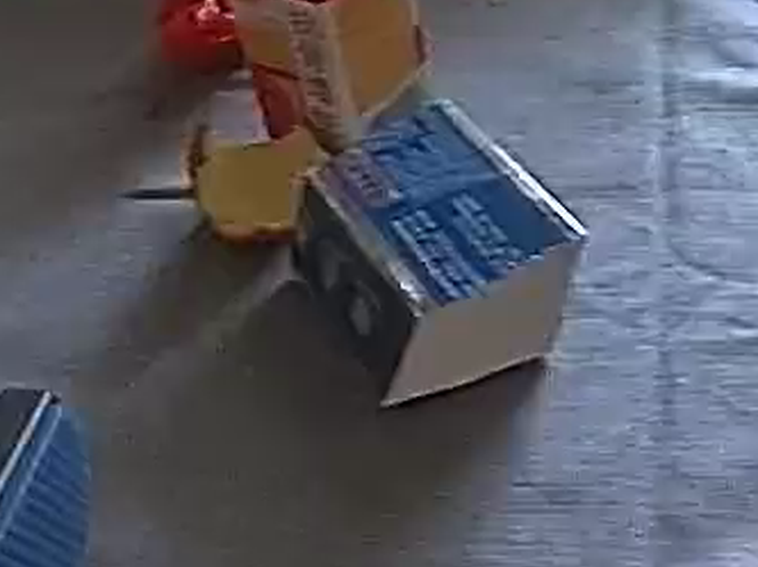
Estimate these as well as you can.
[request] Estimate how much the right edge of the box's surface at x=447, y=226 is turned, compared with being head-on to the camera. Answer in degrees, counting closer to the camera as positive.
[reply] 11
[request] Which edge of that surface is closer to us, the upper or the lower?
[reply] Lower
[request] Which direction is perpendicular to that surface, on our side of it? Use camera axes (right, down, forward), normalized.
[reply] (-0.16, -0.73, -0.67)
